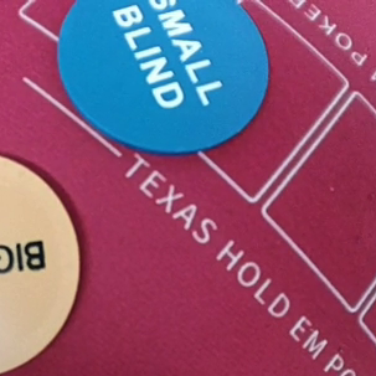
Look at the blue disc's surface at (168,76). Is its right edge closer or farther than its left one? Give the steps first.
Normal (right, down, forward): x=0.21, y=-0.17, z=-0.96
Result: Farther.

